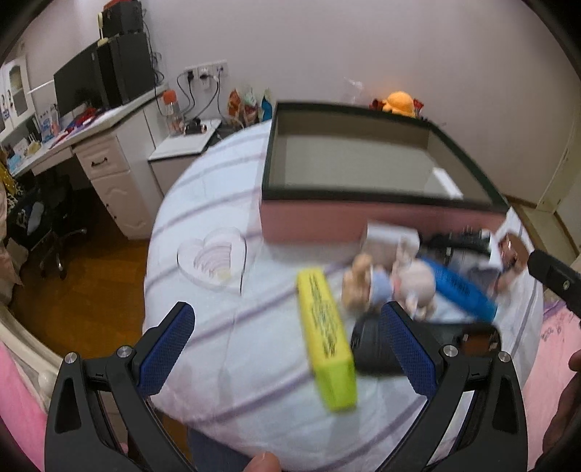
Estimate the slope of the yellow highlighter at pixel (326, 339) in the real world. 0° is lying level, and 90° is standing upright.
2 deg
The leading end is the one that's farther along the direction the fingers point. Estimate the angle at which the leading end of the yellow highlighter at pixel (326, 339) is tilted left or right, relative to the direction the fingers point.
left by 10 deg
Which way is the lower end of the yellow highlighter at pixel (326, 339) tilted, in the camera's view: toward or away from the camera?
toward
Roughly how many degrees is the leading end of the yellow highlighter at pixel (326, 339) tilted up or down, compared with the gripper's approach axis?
up by 33 deg
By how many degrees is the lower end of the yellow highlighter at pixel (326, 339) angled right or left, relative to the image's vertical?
right by 13 deg
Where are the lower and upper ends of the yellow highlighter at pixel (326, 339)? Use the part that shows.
(342, 409) and (309, 268)
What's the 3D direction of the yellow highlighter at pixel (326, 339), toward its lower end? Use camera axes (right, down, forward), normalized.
x=0.16, y=0.73, z=-0.66
